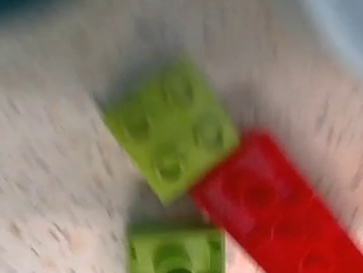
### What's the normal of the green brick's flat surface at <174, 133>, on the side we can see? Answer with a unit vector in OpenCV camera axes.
x=0.12, y=0.07, z=-0.99

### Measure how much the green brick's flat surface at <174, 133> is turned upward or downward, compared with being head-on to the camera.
4 degrees down

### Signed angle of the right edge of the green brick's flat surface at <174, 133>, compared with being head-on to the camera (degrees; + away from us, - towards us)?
6

